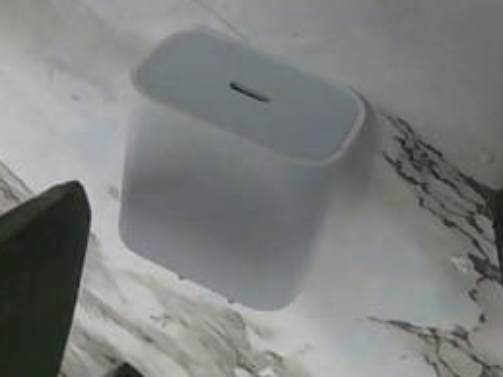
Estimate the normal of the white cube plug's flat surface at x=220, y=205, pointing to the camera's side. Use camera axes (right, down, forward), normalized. [-0.42, 0.59, -0.68]
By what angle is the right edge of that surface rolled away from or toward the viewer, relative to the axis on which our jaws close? Toward by 21°.
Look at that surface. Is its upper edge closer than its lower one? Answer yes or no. Yes.
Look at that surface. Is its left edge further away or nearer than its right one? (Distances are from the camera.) Further away.
